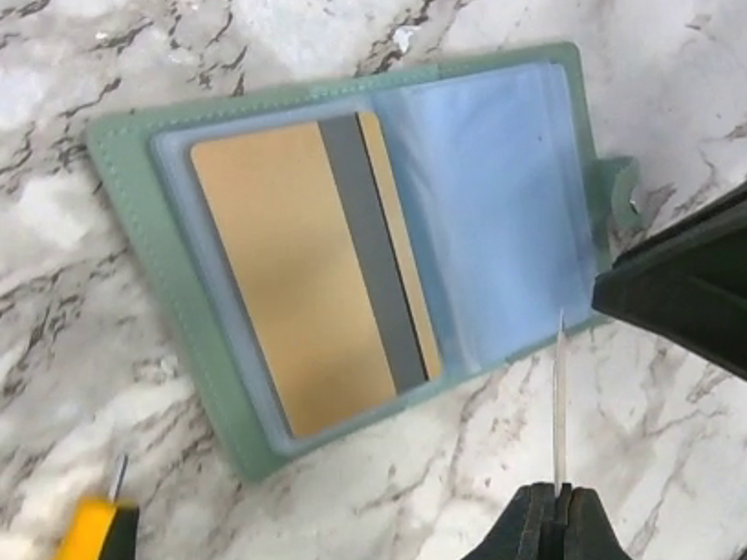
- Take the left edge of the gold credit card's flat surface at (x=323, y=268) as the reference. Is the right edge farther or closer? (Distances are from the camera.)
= Farther
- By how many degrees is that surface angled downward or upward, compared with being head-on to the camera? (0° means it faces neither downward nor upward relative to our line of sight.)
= Downward by 4°
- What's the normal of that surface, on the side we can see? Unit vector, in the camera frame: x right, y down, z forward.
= x=0.44, y=0.08, z=-0.89
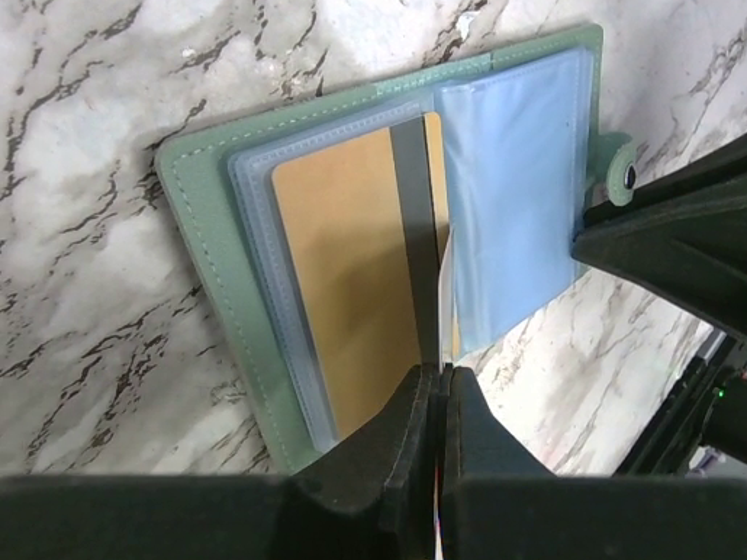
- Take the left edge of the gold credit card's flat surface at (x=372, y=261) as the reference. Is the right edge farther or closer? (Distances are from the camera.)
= Farther
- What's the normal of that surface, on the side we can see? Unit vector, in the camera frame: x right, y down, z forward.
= x=0.59, y=0.30, z=-0.75
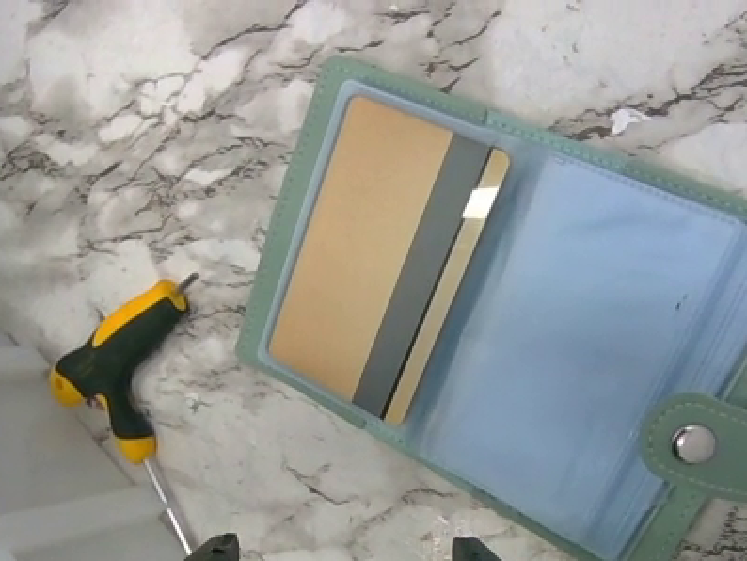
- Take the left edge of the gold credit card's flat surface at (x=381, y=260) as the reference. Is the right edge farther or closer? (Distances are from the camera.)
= Closer
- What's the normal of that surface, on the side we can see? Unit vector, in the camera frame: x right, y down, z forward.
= x=-0.48, y=-0.02, z=-0.88
